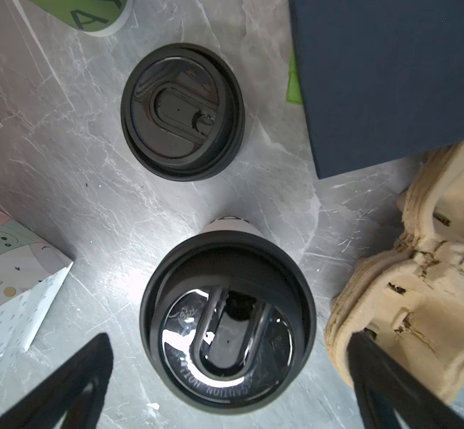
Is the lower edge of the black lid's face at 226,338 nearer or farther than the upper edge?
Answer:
farther
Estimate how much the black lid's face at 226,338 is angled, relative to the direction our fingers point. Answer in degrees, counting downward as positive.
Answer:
-17
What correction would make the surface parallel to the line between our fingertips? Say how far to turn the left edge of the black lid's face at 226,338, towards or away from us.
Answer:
turn it towards us by 2 degrees
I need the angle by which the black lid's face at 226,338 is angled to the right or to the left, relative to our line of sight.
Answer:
to the left by 3 degrees
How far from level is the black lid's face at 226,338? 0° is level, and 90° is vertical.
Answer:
0 degrees
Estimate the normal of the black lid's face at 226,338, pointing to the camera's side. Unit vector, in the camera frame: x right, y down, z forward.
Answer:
(-0.02, 0.20, -0.98)
